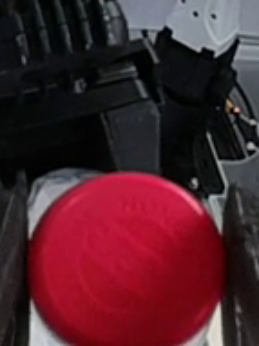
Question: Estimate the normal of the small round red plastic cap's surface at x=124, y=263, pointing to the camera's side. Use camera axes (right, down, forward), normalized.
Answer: x=0.14, y=-0.09, z=-0.99

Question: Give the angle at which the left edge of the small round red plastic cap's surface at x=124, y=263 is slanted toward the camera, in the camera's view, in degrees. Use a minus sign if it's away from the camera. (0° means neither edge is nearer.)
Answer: 8

